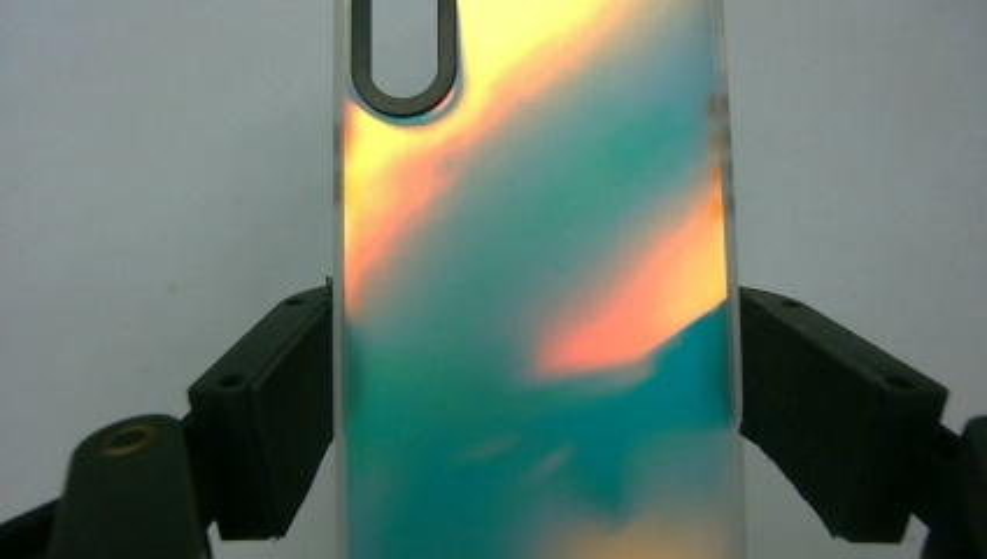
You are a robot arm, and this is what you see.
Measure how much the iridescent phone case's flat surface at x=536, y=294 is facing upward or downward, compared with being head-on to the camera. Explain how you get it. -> Normal (right, down, forward): [0.06, 0.00, -1.00]
Result: down by 2°
